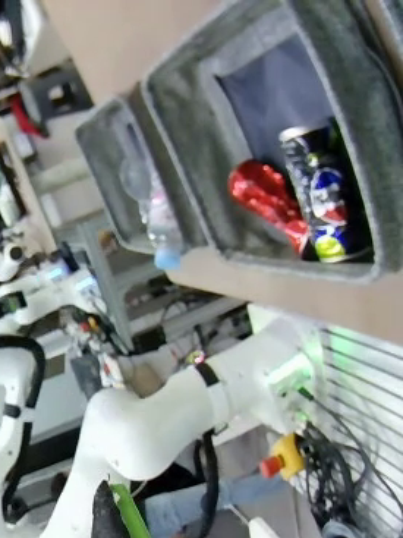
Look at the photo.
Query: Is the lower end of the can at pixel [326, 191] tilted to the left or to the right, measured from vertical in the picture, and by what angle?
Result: to the right by 18°
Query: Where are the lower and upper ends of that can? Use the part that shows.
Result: [346, 260] and [301, 124]
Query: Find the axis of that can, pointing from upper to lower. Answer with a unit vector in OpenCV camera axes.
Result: (0.29, 0.96, 0.04)
